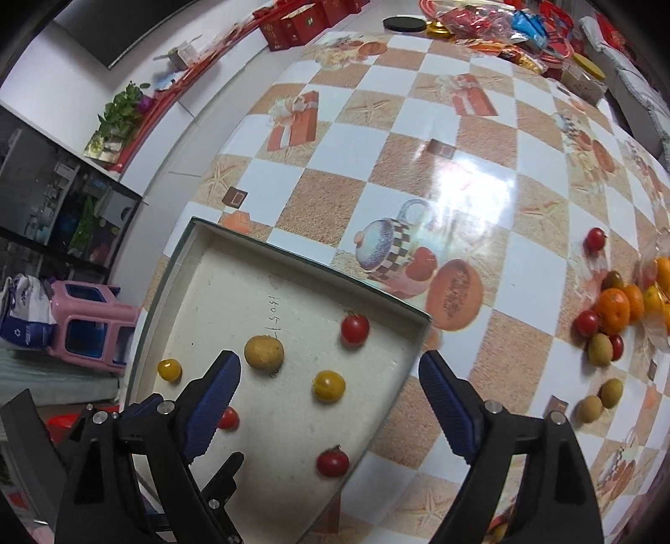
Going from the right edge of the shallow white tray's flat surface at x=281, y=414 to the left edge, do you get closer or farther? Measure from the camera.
Farther.
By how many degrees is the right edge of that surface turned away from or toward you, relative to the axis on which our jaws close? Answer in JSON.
{"direction": "toward", "degrees": 14}
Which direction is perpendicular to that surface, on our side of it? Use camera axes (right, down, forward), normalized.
[-0.21, -0.26, -0.94]
